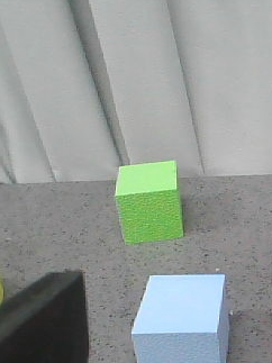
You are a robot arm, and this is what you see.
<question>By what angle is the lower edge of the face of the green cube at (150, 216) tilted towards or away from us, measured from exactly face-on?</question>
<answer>35 deg away</answer>
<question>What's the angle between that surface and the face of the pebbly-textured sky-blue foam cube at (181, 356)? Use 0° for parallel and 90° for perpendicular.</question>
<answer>12 deg</answer>
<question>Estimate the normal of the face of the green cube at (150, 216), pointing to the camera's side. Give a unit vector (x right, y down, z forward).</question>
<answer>x=0.00, y=0.52, z=-0.86</answer>
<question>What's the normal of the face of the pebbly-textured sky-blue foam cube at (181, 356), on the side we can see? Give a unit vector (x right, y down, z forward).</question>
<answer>x=-0.22, y=0.51, z=-0.83</answer>
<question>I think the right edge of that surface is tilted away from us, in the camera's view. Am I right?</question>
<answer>No</answer>
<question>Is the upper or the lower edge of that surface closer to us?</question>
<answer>Upper</answer>
